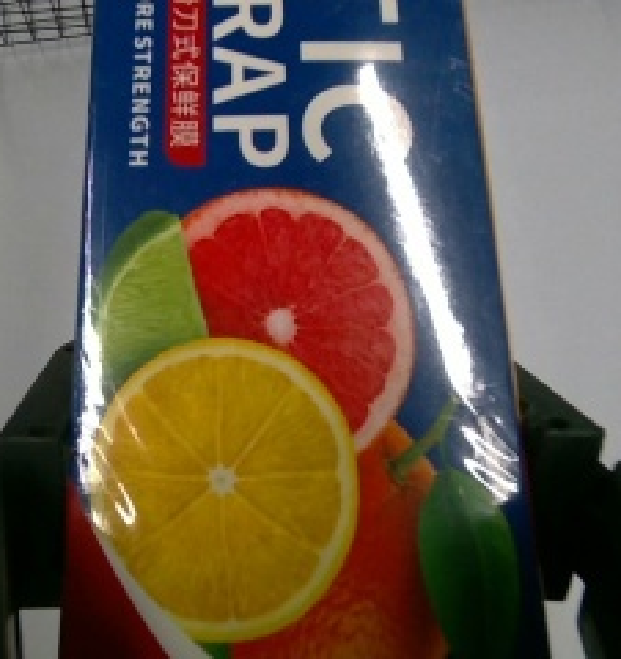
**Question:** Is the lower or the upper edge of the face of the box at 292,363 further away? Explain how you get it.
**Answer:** Normal (right, down, forward): [0.14, -0.24, -0.96]
Result: upper

